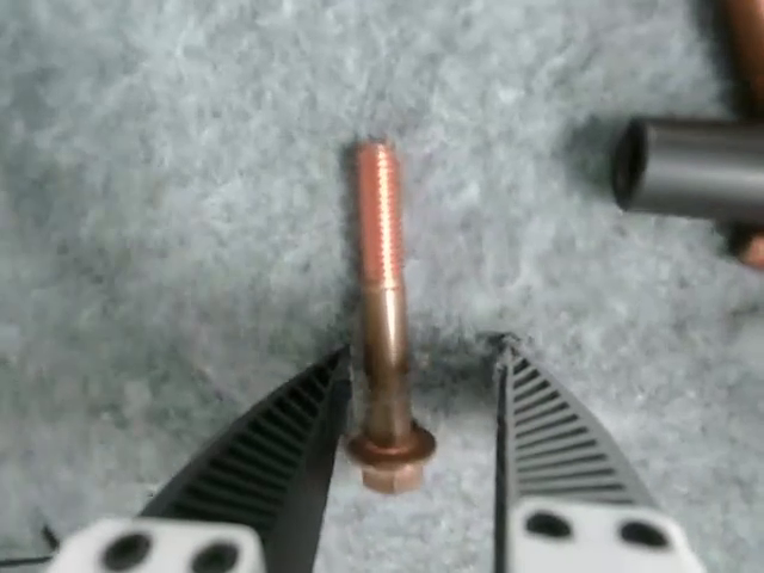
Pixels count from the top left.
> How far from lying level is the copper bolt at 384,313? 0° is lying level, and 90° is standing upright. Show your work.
Ends: upper 374,141; lower 394,492
Axis, lower to upper (right, down, forward): [-0.06, -0.99, -0.12]
Up: [-0.18, 0.24, -0.95]
Result: 7 deg
